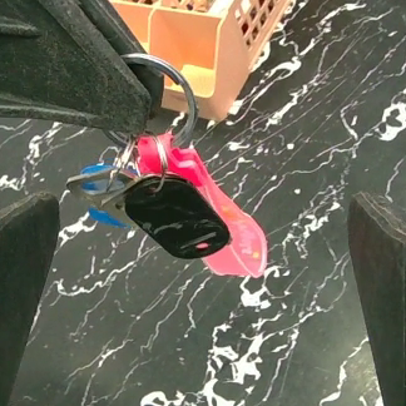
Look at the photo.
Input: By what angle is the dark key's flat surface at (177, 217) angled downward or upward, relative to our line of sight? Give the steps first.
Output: Normal (right, down, forward): [0.14, 0.64, -0.76]
Result: 42° downward.
